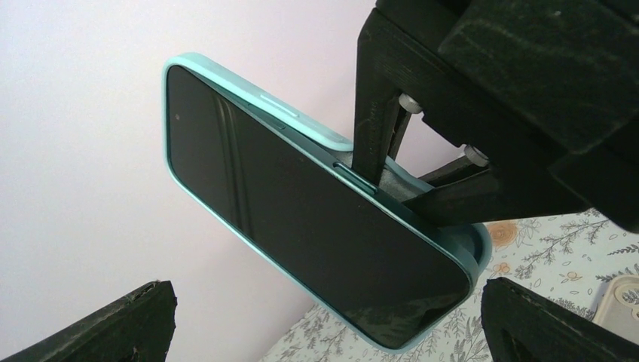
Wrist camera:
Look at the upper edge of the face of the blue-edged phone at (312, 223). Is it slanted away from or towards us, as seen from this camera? Towards us
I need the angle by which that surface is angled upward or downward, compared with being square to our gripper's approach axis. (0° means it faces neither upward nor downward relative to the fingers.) 5 degrees downward
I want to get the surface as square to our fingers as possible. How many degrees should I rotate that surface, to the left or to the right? Turn it 32 degrees to the right
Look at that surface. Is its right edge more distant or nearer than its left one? Nearer
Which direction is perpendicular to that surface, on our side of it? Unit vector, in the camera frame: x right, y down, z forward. (-0.55, 0.43, -0.72)
